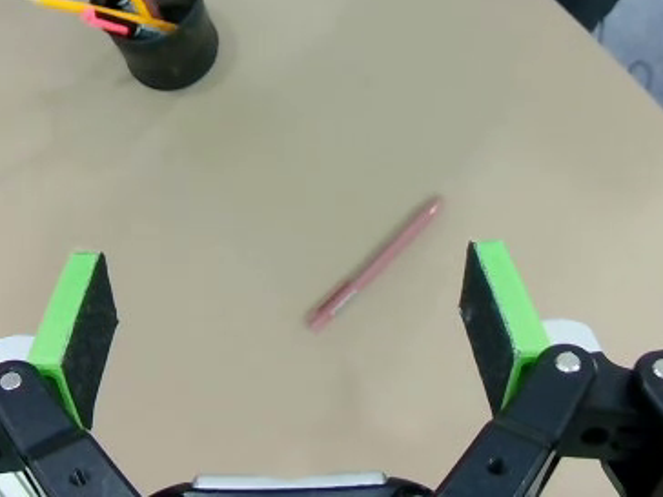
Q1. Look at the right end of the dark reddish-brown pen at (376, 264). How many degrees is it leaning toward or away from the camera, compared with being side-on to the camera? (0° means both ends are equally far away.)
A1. 8° away

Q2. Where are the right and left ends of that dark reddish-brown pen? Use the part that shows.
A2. (442, 199) and (308, 326)

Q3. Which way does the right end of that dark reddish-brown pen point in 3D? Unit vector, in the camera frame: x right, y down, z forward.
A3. [0.73, -0.68, 0.10]

